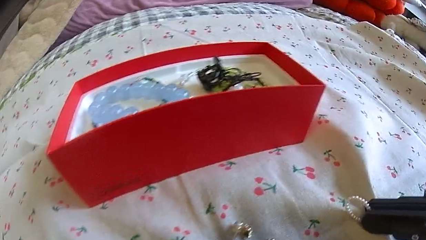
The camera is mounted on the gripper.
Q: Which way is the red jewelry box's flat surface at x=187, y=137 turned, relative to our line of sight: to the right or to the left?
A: Right
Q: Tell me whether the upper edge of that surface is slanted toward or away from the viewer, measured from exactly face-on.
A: Toward
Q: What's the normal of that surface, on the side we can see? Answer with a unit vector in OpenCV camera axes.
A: (0.29, 0.56, -0.77)
